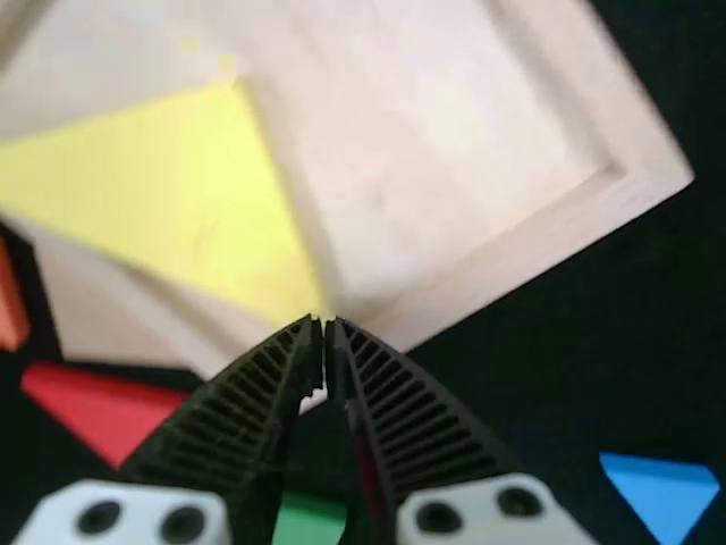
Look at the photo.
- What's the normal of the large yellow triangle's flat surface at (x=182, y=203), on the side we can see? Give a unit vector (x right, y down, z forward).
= [-0.01, 0.48, -0.88]
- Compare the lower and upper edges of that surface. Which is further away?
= The lower edge.
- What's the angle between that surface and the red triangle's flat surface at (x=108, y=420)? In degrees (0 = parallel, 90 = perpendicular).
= 3 degrees.
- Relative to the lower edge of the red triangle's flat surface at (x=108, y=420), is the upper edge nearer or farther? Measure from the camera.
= Nearer.
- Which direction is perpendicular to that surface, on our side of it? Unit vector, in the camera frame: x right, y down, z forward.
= [-0.03, 0.52, -0.85]
